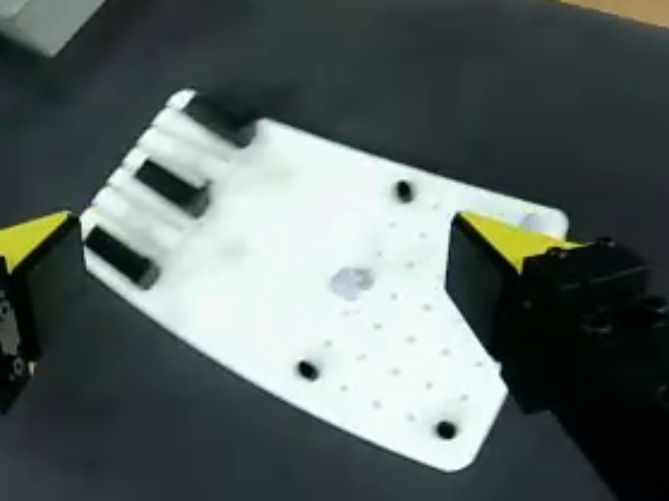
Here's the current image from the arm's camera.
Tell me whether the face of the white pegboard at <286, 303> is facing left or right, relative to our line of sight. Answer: left
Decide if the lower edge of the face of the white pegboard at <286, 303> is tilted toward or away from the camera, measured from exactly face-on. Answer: toward
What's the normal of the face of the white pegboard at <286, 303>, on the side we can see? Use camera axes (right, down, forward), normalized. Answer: (-0.18, -0.35, -0.92)
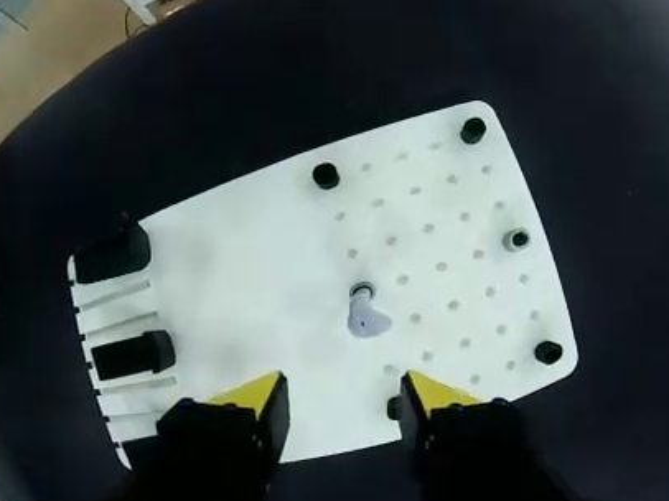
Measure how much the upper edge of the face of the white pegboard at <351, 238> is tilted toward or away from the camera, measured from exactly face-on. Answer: 8 deg away
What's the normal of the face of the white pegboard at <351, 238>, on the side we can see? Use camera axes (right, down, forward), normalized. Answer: (-0.15, -0.10, -0.98)
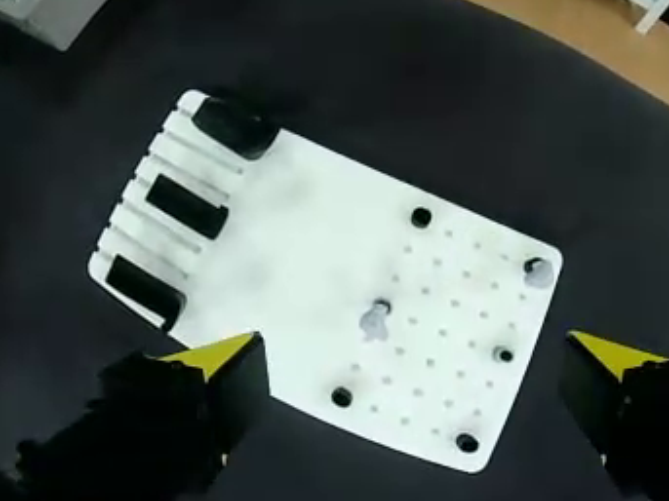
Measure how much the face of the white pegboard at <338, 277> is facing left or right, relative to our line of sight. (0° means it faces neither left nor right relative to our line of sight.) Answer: 4 deg left
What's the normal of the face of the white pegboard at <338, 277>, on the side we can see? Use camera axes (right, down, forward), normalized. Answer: (-0.07, -0.19, -0.98)
